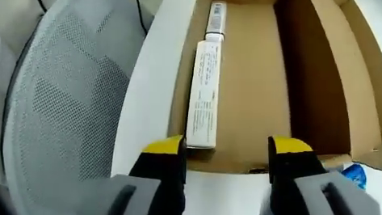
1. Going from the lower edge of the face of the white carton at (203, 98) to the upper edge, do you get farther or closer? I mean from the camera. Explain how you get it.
Normal (right, down, forward): x=-0.16, y=-0.29, z=-0.94
Result: Farther
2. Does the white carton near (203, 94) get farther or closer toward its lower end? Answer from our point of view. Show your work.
Ends: lower (200, 148); upper (208, 41)
Axis, upper to lower (right, down, forward): x=-0.10, y=0.96, z=-0.28
Result: Closer
